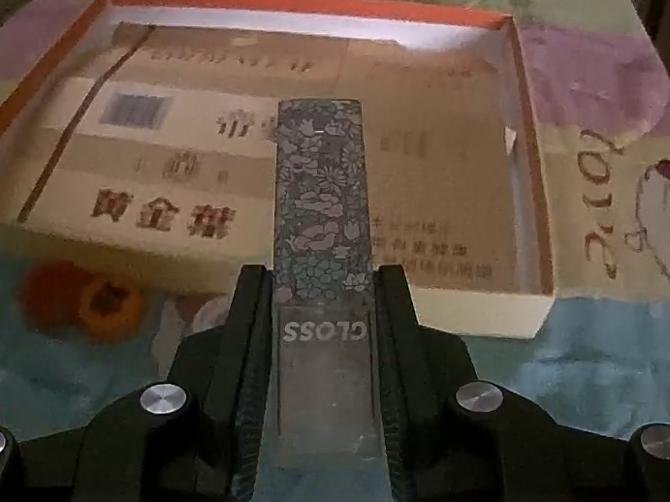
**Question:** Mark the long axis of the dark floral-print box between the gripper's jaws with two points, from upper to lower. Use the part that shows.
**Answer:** (322,98) and (327,458)

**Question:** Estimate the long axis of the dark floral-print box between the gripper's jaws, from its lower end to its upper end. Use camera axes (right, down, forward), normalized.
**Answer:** (-0.02, -0.91, 0.41)

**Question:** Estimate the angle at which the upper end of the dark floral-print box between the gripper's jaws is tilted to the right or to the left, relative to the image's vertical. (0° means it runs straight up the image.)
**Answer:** to the left by 1°

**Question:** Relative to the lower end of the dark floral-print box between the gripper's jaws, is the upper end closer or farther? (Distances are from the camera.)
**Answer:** farther

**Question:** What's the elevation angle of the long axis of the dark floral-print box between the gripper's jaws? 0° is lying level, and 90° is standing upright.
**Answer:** 14°

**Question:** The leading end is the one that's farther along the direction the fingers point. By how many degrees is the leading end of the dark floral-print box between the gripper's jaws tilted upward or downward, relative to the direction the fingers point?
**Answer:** upward by 39°

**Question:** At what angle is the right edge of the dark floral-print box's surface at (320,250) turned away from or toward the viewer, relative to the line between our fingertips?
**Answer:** toward the viewer by 2°

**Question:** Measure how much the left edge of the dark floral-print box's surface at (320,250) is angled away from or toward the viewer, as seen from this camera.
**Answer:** away from the viewer by 3°

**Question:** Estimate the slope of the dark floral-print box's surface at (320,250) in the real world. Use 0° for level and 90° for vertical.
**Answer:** 14°

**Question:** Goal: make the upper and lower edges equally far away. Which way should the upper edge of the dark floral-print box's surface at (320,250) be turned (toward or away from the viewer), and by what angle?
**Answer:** turn it toward the viewer by 25°

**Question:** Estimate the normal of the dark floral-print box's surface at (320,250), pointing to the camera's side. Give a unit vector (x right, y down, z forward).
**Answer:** (-0.02, -0.42, -0.91)

